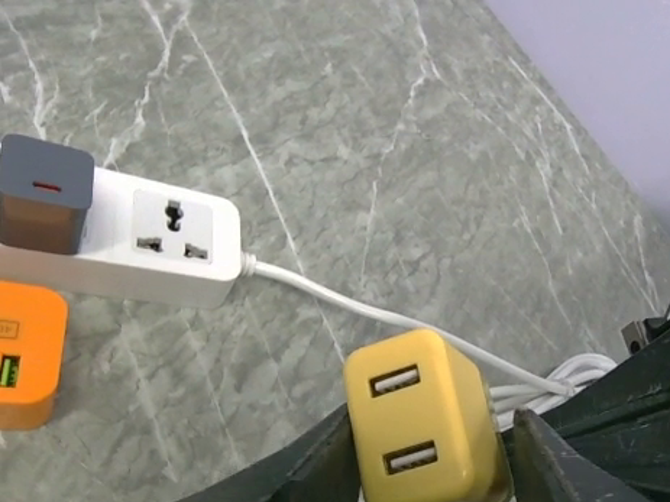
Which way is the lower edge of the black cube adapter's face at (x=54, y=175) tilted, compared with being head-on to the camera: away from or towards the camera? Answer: Towards
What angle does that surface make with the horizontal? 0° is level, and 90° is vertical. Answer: 1 degree
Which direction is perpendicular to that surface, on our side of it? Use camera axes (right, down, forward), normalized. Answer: [0.46, -0.50, -0.73]
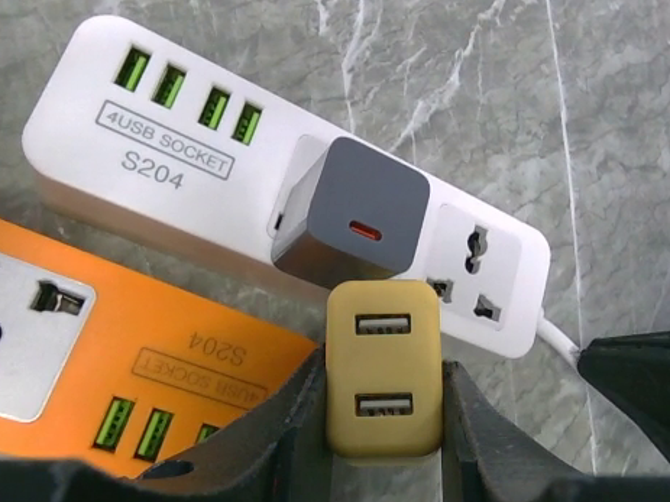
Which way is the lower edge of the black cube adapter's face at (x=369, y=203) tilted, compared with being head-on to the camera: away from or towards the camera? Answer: Towards
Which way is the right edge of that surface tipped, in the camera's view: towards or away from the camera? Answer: Away
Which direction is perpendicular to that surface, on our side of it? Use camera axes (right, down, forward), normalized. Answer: [0.33, -0.22, -0.92]
